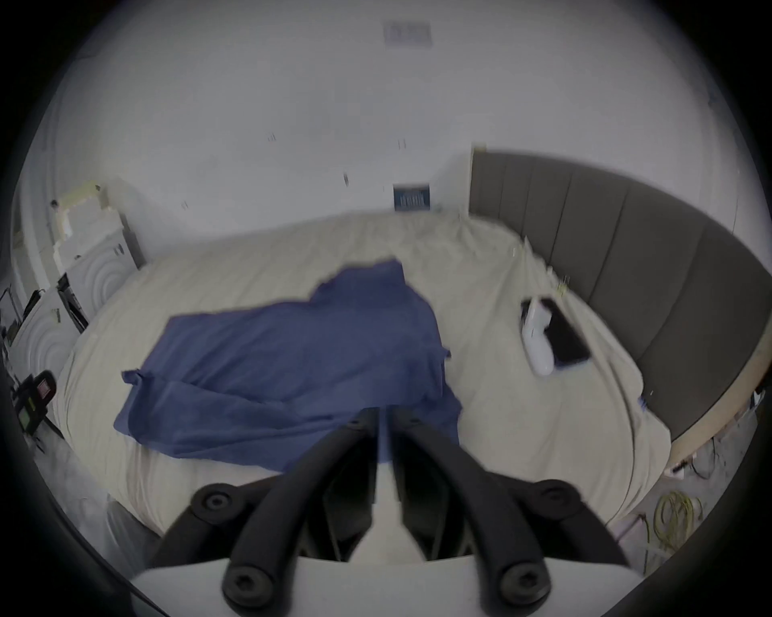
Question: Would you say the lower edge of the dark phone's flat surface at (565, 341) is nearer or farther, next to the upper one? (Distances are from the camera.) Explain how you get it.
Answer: Normal (right, down, forward): x=-0.09, y=-0.73, z=-0.67
Result: nearer

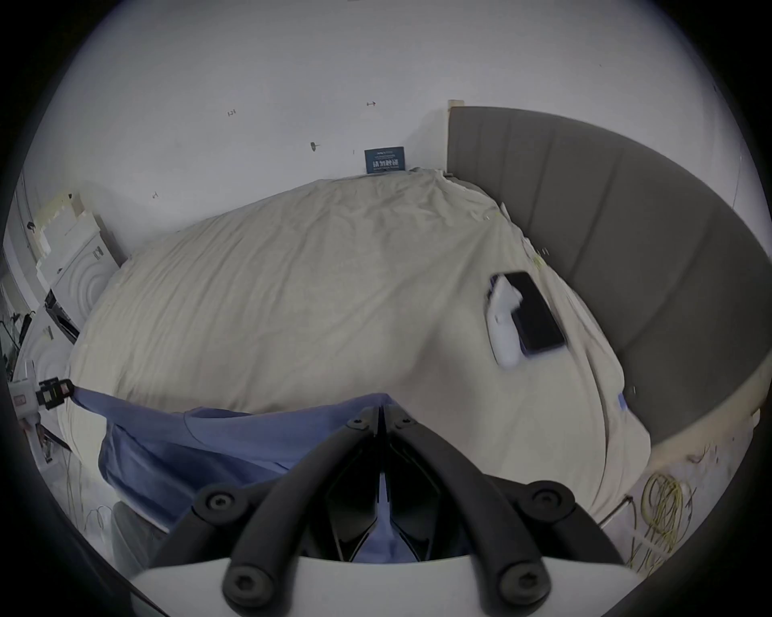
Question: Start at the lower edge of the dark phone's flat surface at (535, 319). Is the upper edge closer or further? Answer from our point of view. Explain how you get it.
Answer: Normal (right, down, forward): x=-0.11, y=-0.62, z=-0.78
Result: further

